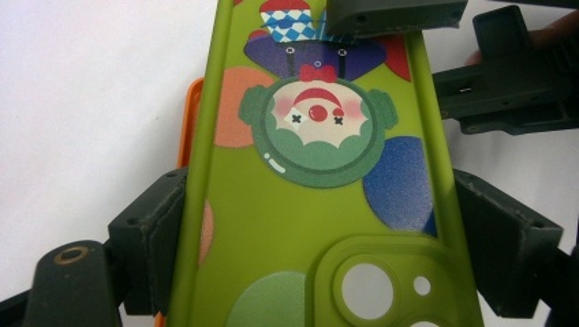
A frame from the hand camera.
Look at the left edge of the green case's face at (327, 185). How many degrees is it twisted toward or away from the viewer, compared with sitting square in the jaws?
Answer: 1° toward
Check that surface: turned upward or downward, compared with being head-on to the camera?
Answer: up
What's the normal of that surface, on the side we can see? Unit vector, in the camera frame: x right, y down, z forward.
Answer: [0.02, -0.35, -0.94]
